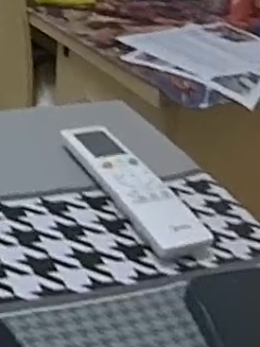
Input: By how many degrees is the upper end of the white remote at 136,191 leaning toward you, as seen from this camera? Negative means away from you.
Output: -47
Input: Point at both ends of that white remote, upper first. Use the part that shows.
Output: 68,122 and 199,263
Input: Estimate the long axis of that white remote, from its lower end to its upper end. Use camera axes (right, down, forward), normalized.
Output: (-0.50, -0.47, 0.73)
